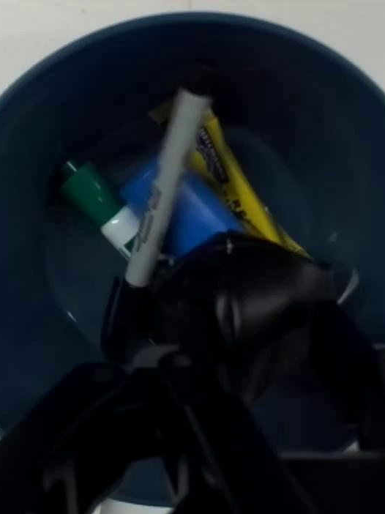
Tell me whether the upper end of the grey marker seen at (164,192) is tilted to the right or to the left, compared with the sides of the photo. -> Right
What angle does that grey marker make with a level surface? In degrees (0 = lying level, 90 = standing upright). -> 3 degrees
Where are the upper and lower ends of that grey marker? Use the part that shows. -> (193,92) and (136,288)
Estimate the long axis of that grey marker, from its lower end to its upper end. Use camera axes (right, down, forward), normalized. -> x=0.29, y=-0.94, z=-0.17
